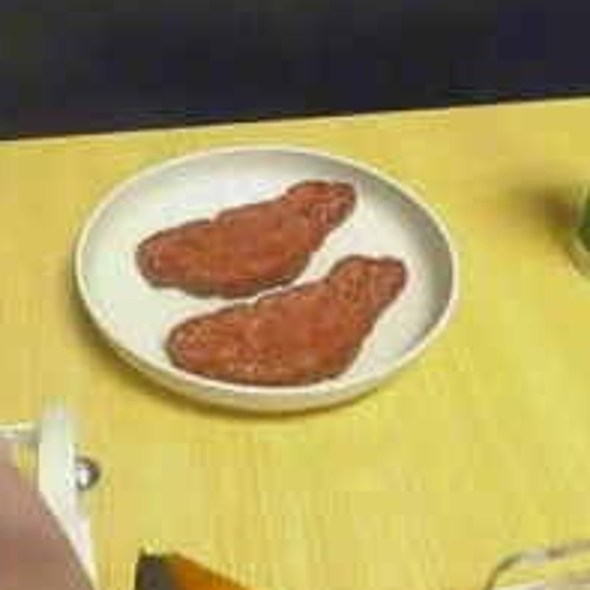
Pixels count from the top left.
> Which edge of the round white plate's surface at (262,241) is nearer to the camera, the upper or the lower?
lower
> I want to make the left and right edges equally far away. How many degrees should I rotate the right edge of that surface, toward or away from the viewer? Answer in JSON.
{"turn": "toward", "degrees": 3}
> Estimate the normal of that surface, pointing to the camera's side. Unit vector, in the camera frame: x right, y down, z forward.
[0.06, -0.70, -0.71]
